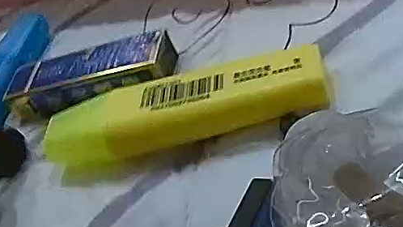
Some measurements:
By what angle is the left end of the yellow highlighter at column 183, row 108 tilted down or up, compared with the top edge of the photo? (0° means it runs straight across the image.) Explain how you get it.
Ends: left column 42, row 145; right column 326, row 72
Result: 14 degrees down.
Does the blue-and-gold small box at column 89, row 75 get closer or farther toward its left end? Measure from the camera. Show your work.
Ends: left column 4, row 102; right column 175, row 49
Axis, right to left (right, down, forward): (-0.91, 0.22, 0.35)
Result: Farther.
